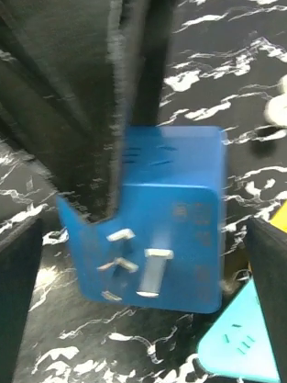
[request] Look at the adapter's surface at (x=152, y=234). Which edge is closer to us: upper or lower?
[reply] The upper edge.
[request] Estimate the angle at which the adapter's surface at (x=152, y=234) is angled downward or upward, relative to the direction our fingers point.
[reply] 19 degrees upward.
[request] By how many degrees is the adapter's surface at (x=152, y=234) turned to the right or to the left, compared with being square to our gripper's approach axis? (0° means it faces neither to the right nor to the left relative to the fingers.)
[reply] 13 degrees to the left.
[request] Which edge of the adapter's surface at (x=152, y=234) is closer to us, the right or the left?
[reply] The right edge.
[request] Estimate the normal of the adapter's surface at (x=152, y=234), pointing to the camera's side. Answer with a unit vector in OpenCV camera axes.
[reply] (-0.22, 0.52, -0.82)
